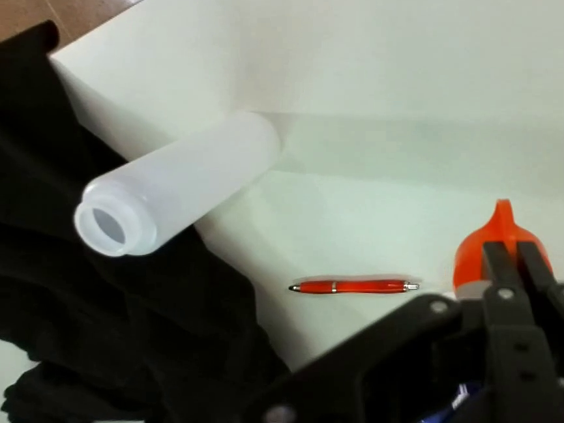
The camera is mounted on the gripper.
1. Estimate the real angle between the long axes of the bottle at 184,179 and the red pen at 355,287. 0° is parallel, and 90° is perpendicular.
90°
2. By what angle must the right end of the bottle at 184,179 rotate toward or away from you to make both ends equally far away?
turn it toward me by 45°
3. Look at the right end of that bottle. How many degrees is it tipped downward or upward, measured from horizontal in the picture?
up by 32°
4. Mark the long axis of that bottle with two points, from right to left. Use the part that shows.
272,126 and 84,241
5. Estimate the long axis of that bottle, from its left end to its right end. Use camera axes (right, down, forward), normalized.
(0.48, -0.47, 0.74)
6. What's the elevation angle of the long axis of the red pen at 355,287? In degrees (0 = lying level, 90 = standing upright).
1°
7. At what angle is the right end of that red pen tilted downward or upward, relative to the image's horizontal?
up by 1°
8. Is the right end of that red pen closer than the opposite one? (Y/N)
Y
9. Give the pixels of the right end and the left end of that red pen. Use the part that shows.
418,286 and 289,287
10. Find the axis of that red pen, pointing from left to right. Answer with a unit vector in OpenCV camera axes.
(0.82, -0.06, -0.57)
